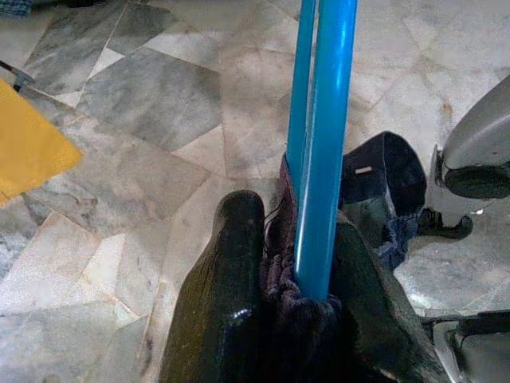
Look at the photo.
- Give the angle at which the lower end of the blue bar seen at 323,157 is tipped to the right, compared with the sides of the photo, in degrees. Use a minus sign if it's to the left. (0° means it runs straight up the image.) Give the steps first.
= Ends: lower 307,298; upper 341,0
Result: -6
